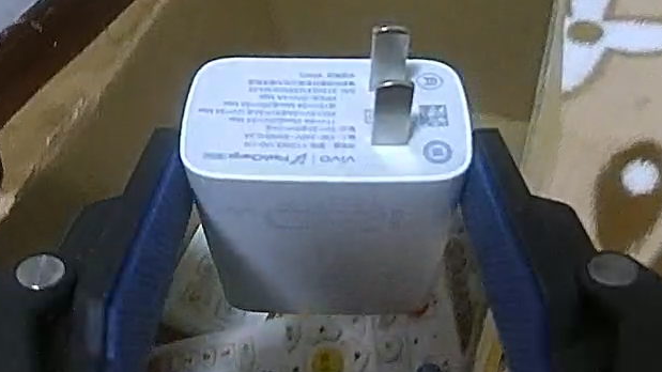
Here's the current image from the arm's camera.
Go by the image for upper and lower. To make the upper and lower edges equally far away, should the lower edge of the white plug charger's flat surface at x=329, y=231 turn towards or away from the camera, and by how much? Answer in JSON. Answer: {"turn": "towards", "degrees": 57}
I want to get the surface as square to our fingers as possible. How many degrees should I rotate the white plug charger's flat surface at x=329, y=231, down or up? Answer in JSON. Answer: {"turn": "up", "degrees": 20}
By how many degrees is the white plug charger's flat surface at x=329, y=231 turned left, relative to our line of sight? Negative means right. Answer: 2
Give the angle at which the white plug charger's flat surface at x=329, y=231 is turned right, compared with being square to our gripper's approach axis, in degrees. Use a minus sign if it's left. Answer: -1
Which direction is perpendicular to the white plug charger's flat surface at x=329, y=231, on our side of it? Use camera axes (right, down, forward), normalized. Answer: x=-0.01, y=0.80, z=-0.60
